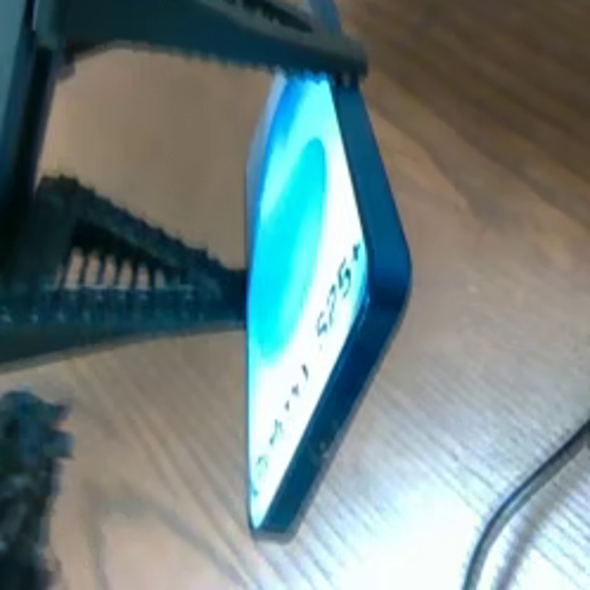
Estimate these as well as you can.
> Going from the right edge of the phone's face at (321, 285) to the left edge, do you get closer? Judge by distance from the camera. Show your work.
Normal (right, down, forward): x=-0.94, y=-0.19, z=-0.27
Result: no
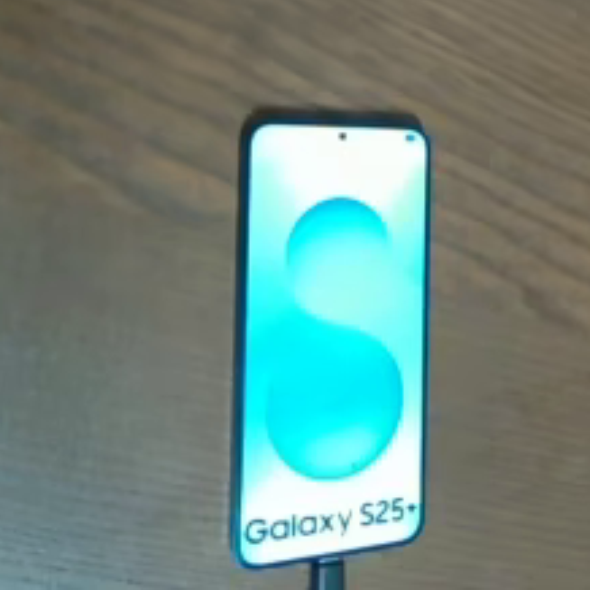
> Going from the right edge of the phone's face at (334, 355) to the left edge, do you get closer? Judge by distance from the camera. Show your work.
Normal (right, down, forward): x=0.38, y=0.14, z=-0.91
Result: yes
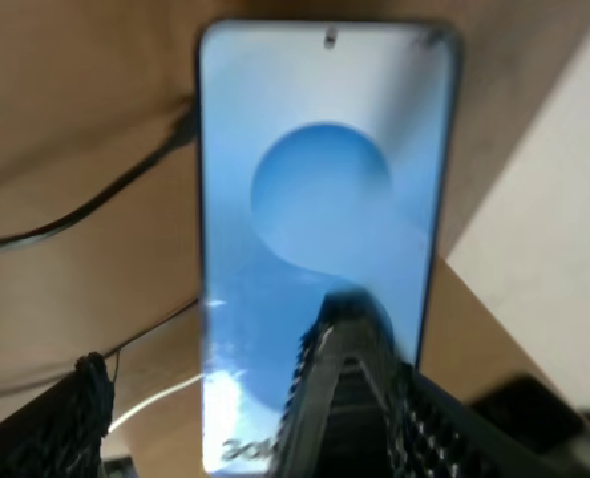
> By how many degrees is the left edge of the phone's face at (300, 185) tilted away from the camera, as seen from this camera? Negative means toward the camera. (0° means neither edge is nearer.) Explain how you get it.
Normal (right, down, forward): x=0.11, y=0.30, z=-0.95
Result: -7
